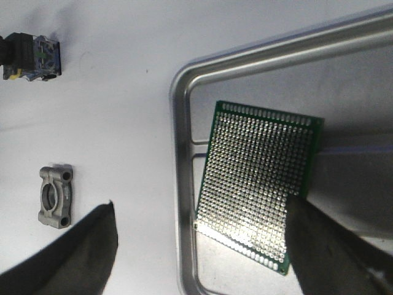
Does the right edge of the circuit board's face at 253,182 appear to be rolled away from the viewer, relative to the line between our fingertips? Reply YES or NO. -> NO
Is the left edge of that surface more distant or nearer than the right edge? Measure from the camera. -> more distant
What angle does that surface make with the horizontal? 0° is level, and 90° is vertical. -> 2°
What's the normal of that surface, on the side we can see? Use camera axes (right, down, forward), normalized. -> x=-0.63, y=0.02, z=-0.77
